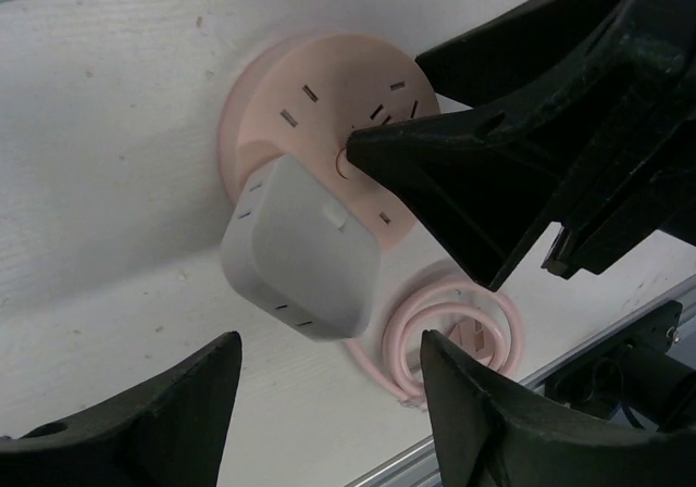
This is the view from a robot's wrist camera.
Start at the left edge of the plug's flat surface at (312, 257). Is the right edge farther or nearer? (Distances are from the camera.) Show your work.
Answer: Normal (right, down, forward): (0.73, -0.22, -0.65)
Result: farther
